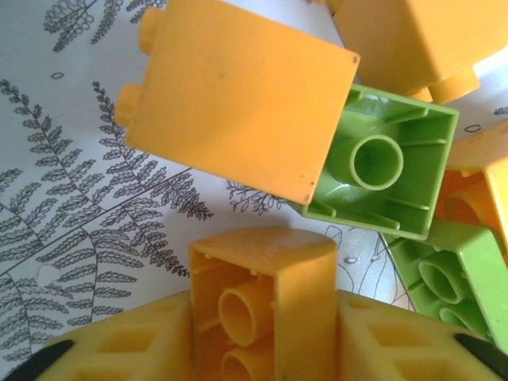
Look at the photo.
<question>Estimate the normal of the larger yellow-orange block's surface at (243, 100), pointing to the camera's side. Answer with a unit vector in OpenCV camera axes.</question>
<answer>(0.06, 0.11, -0.99)</answer>
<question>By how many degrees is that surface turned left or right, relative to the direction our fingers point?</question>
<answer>right by 5°</answer>
